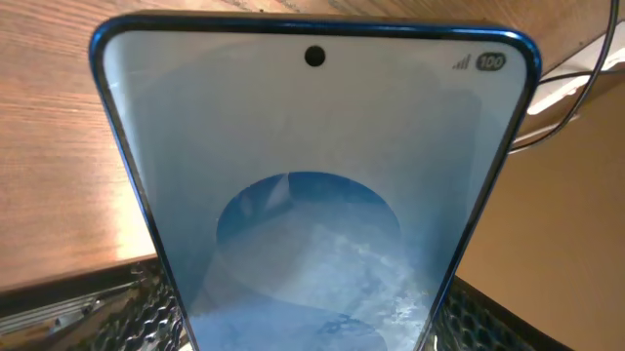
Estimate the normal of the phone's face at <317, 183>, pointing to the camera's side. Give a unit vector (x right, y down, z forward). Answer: (0.01, 0.51, -0.86)
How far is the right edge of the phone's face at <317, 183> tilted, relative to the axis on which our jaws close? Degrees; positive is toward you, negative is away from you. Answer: -1
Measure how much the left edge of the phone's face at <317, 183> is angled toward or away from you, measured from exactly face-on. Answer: 2° toward me
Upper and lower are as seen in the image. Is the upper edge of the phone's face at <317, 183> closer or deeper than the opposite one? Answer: closer
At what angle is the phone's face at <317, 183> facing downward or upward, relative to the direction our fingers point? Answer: 5° downward
